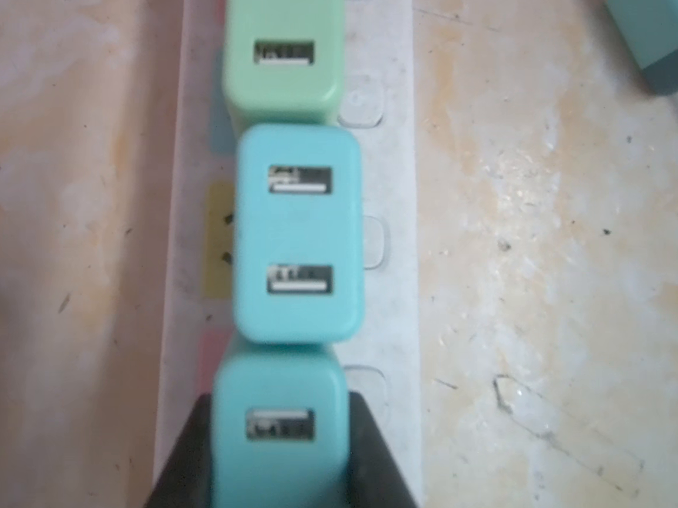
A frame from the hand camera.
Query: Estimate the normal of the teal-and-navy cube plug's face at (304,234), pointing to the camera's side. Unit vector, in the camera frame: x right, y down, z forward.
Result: [0.16, 0.00, -0.99]
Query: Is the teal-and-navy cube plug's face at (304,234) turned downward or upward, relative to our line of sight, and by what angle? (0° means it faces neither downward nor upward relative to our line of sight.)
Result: Up by 3 degrees
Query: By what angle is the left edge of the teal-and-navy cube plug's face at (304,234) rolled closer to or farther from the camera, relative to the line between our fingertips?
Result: 0 degrees
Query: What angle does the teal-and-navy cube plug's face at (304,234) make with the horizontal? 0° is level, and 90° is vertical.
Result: 2 degrees
